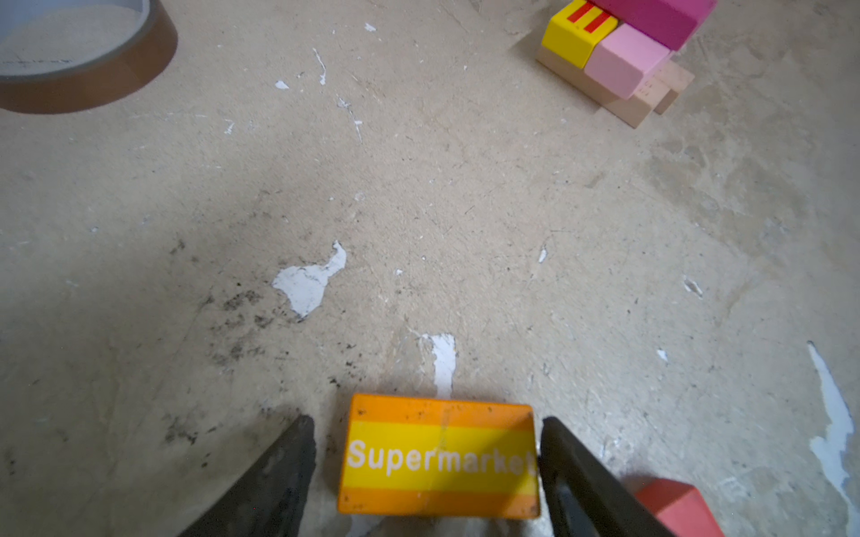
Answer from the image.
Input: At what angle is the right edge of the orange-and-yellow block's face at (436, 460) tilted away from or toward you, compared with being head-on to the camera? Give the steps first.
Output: Normal (right, down, forward): (0.10, -0.41, -0.91)
Result: 7° away from me
